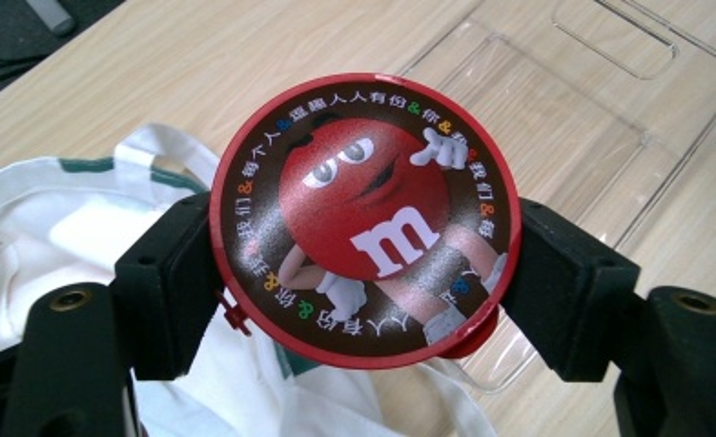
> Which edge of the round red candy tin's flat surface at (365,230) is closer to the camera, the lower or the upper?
Lower.
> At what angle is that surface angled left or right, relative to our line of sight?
Right by 6 degrees.
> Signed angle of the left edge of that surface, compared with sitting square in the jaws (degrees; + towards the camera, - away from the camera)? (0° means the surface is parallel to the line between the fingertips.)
1
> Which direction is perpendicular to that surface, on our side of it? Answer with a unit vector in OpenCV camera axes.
x=0.08, y=-0.20, z=-0.98
